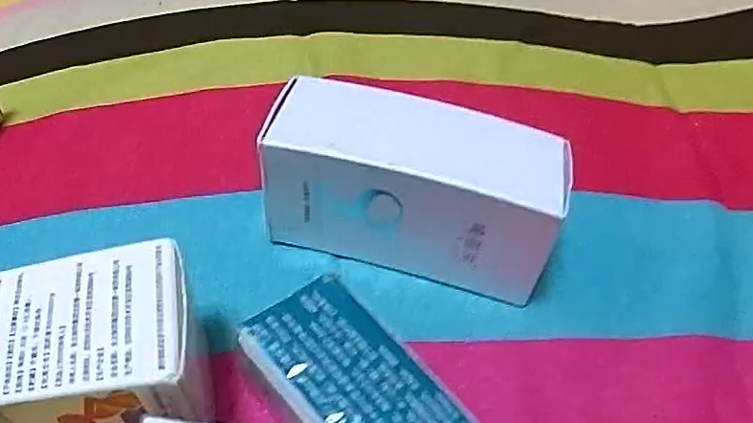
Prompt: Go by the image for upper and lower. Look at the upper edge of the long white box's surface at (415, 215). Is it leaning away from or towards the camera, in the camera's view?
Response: Towards the camera

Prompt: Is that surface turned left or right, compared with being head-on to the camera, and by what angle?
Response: Left by 13°

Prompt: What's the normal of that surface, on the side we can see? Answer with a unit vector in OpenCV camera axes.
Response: (-0.21, 0.67, -0.72)

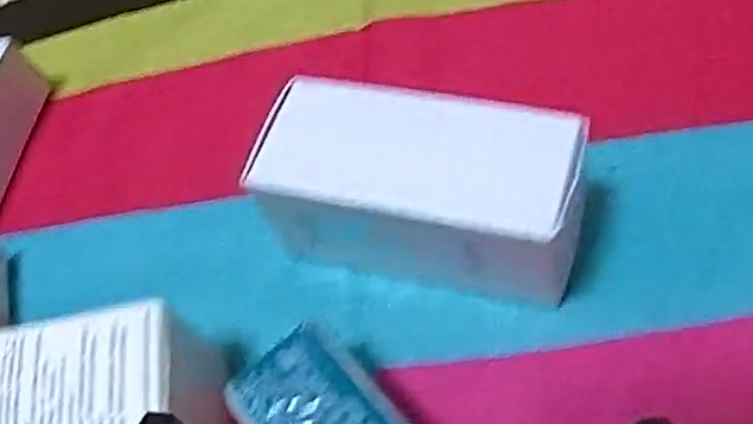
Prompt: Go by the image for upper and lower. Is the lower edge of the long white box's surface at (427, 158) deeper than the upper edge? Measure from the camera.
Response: No

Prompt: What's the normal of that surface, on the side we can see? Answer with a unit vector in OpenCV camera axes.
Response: (-0.25, -0.45, -0.86)

